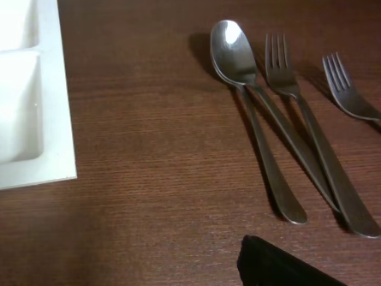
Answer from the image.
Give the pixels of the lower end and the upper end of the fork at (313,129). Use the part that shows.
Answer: (371,238) and (264,37)
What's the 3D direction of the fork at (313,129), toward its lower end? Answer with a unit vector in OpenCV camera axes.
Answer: (0.19, 0.85, -0.50)
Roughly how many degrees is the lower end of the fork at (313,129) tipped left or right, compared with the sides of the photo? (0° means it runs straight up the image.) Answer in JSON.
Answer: {"direction": "right", "degrees": 28}
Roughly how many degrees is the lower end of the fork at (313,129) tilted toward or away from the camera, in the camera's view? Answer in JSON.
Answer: {"direction": "toward", "degrees": 28}
